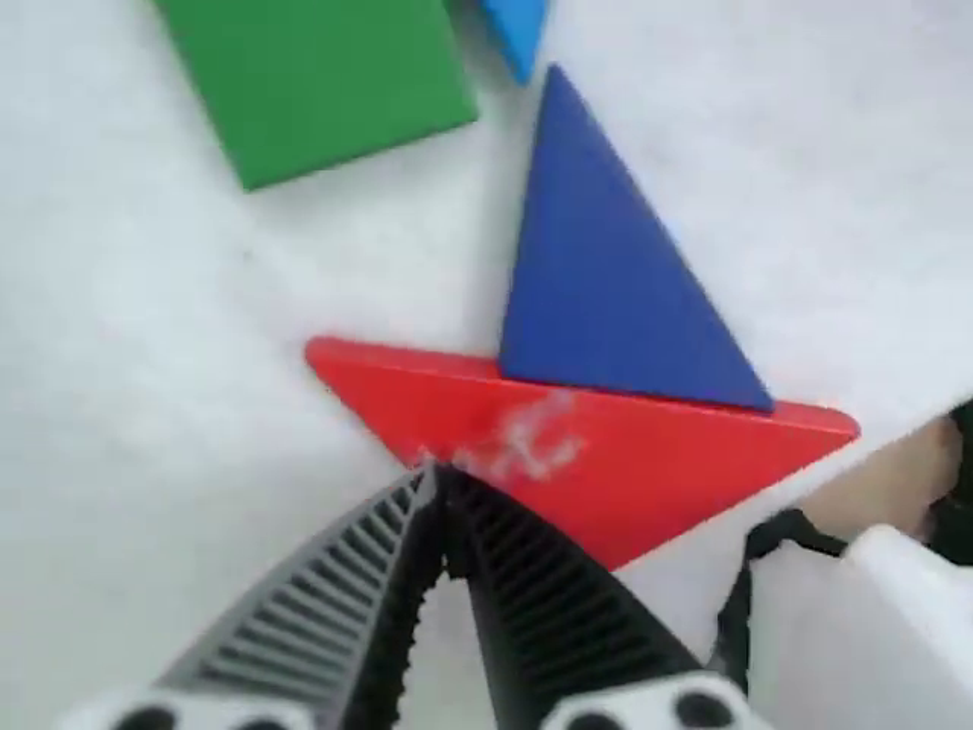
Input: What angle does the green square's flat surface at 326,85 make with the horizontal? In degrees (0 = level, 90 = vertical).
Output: 1 degree
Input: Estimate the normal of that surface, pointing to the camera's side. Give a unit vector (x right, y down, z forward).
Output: (0.07, 0.40, -0.91)
